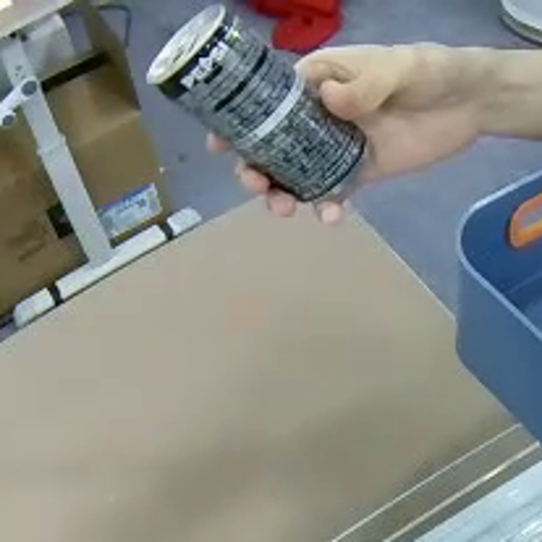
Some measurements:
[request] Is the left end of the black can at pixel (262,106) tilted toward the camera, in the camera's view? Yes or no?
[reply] Yes.
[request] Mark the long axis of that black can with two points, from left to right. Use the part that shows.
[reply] (175,34) and (347,181)
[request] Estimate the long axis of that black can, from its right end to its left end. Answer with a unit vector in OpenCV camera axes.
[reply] x=-0.66, y=-0.49, z=-0.56
